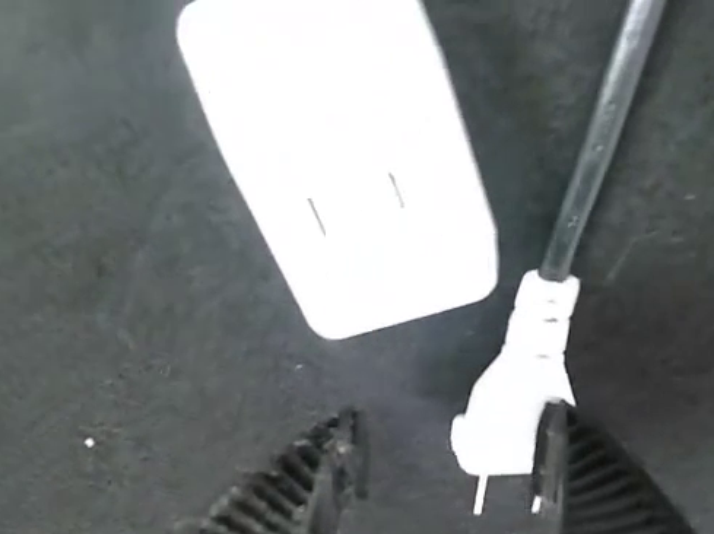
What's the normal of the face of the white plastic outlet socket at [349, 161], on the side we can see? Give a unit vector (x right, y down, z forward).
(-0.14, 0.40, -0.91)
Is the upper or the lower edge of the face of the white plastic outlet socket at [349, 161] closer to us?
Upper.
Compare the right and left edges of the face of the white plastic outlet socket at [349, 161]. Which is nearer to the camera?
Right.
